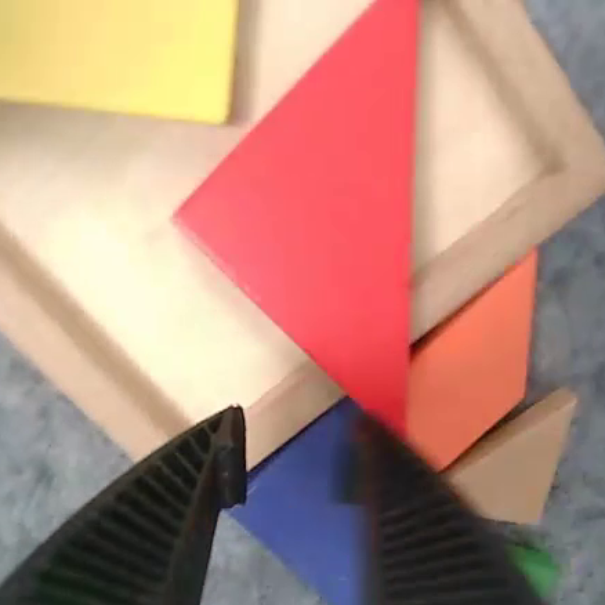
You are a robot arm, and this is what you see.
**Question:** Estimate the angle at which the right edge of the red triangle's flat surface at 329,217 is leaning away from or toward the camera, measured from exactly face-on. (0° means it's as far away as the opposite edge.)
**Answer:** 7 deg away

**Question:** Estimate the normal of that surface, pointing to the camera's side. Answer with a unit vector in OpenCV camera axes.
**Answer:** (0.09, 0.20, -0.98)

